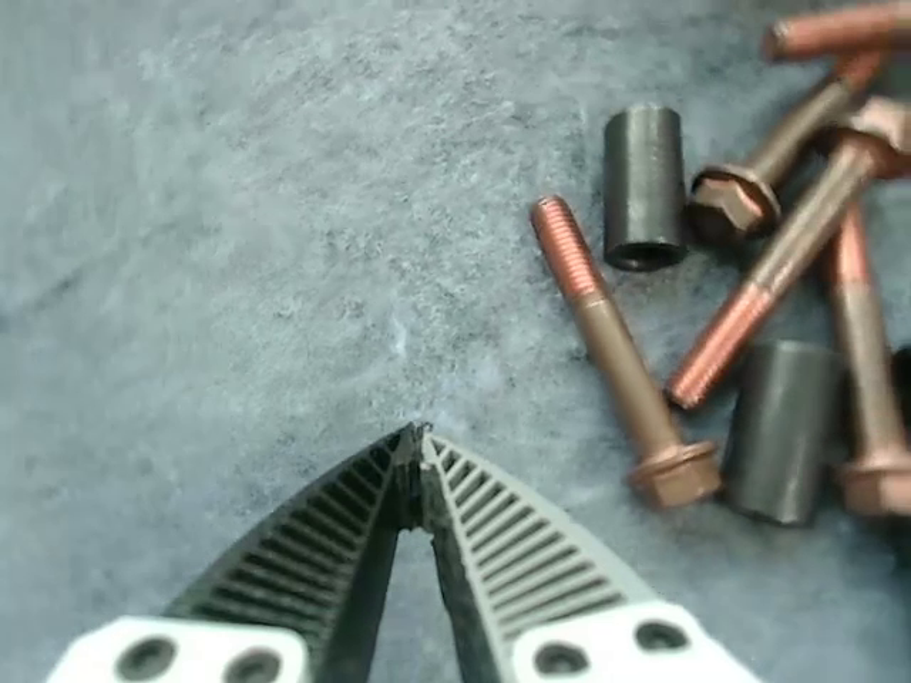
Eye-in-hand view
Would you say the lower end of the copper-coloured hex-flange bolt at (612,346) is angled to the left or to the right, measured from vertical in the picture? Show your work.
Ends: lower (688,503); upper (542,198)
Result: Right.
